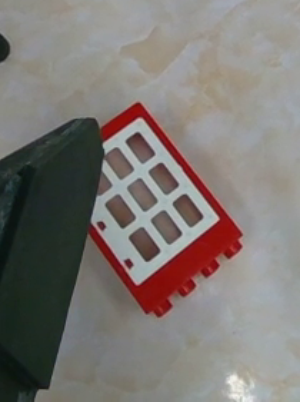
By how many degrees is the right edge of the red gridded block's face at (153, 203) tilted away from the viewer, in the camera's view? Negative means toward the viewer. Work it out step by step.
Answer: Normal (right, down, forward): [-0.05, -0.16, -0.99]
Result: -3
